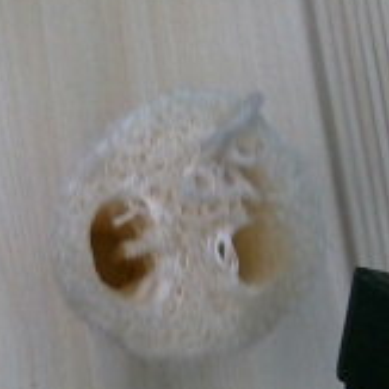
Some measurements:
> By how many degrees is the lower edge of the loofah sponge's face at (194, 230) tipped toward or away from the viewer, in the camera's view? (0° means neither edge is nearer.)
Away from the viewer by 4°
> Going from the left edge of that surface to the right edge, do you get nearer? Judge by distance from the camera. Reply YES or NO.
NO
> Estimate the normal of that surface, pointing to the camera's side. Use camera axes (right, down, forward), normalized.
[0.15, 0.00, -0.99]
